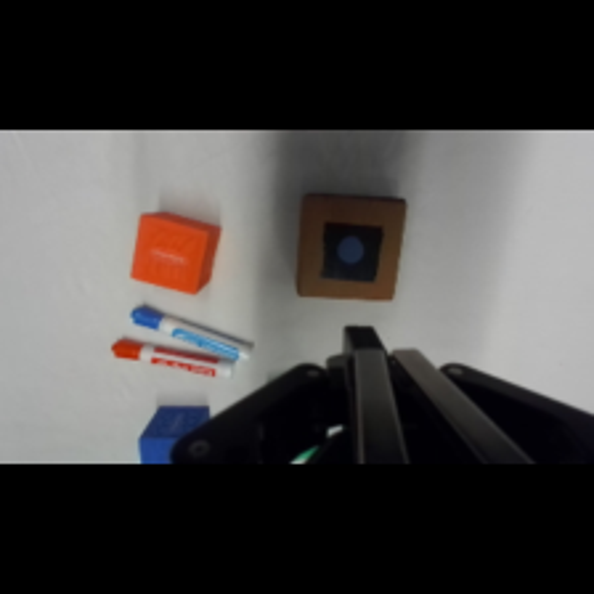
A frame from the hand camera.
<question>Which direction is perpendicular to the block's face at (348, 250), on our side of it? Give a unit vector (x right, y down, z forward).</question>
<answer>x=0.01, y=0.25, z=-0.97</answer>
